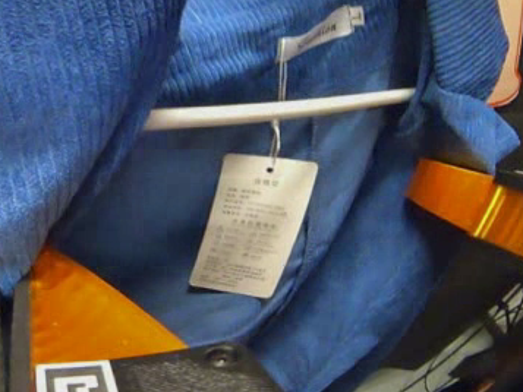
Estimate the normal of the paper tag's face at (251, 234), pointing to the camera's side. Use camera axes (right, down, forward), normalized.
(0.22, 0.32, -0.92)

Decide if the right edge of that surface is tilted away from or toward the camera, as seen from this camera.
away from the camera

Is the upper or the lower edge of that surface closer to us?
the upper edge

